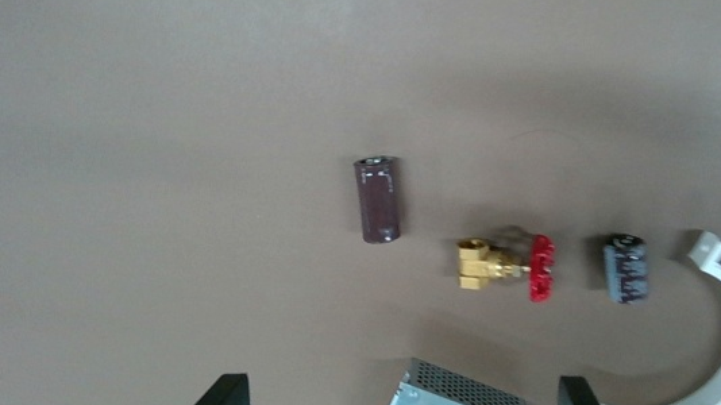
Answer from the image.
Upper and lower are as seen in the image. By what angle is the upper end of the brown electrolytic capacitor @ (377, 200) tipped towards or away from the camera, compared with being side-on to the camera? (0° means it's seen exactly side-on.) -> Towards by 10 deg.
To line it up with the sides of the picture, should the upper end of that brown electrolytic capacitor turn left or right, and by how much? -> Turn it right by 6 deg.
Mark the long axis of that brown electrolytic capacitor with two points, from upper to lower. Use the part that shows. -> (373, 156) and (382, 243)
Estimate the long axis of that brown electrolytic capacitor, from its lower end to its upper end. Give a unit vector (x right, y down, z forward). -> (-0.10, -0.98, -0.17)
